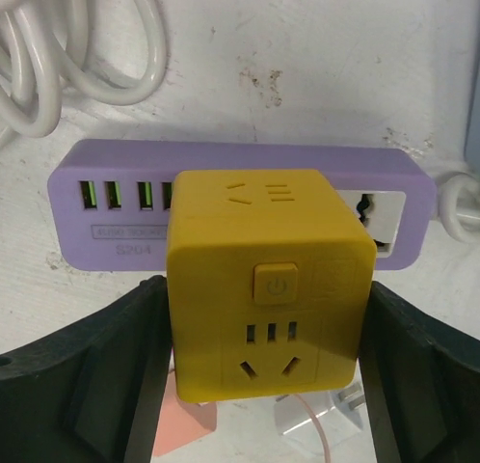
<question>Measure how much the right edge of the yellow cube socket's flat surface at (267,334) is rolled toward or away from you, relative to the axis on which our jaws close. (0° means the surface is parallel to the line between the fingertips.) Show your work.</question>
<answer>Normal (right, down, forward): [0.09, 0.46, -0.88]
Line between the fingertips: [1.00, 0.00, -0.07]
Result: 9 degrees away from me.</answer>
